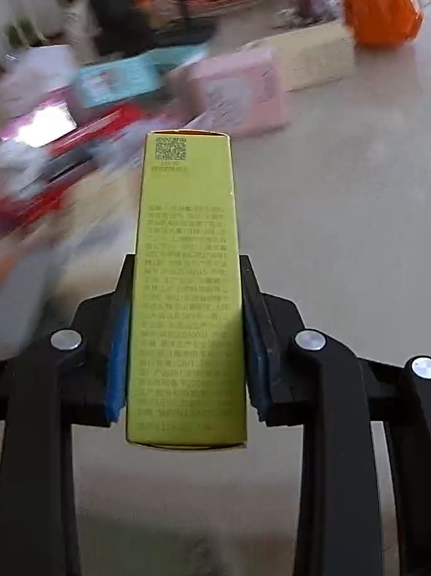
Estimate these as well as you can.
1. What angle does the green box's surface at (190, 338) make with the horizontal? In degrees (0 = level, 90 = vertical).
23 degrees
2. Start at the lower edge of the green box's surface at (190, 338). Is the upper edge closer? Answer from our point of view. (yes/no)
no
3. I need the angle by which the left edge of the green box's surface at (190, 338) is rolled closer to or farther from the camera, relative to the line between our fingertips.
0 degrees
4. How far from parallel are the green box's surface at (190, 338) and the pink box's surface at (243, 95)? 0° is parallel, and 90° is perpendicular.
69 degrees
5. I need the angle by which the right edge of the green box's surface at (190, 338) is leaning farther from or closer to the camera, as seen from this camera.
0 degrees
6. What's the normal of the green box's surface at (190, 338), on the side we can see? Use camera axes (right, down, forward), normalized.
x=0.06, y=-0.33, z=-0.94
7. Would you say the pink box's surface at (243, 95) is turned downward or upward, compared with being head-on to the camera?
downward
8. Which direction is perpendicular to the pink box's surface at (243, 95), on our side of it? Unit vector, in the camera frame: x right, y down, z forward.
x=-0.05, y=0.76, z=-0.65
